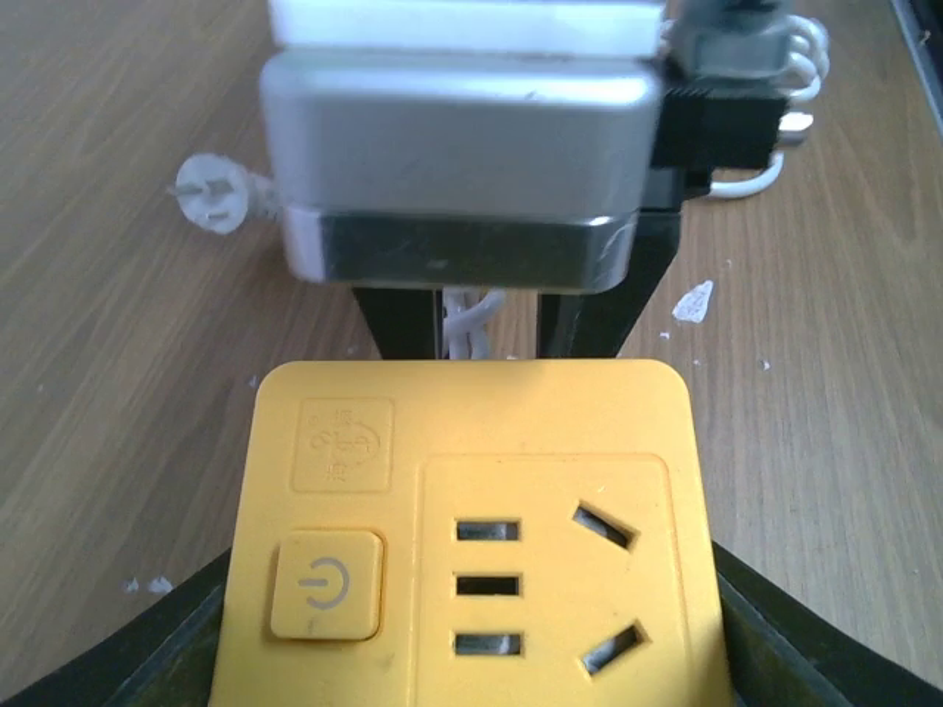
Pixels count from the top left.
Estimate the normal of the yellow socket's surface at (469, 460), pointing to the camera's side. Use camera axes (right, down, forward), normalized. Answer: (-0.03, -0.39, -0.92)
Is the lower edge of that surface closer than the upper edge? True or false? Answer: true
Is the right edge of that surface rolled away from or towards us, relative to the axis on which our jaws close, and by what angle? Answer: towards us by 1 degree
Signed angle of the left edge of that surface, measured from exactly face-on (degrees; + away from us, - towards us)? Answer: 2
